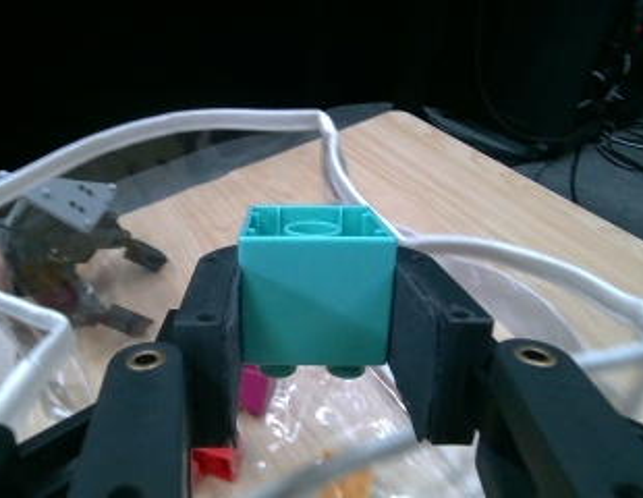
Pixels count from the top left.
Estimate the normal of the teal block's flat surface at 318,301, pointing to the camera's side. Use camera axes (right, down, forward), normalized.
[0.08, 0.22, -0.97]
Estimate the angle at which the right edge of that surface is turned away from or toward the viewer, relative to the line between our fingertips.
2 degrees toward.
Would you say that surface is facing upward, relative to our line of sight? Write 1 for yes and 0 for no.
0
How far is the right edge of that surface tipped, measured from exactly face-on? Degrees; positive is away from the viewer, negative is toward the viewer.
4
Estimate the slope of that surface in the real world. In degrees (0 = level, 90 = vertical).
59 degrees.
